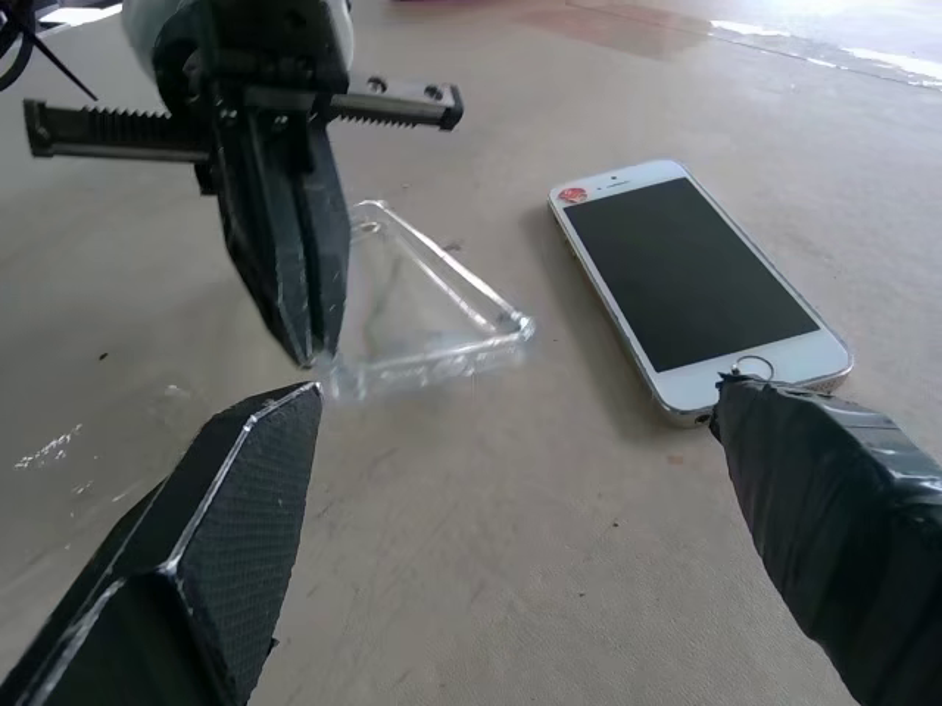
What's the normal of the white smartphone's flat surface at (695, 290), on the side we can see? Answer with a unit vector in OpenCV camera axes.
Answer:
(-0.16, -0.65, -0.74)
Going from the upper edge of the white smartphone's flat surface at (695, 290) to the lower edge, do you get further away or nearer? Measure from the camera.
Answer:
Nearer
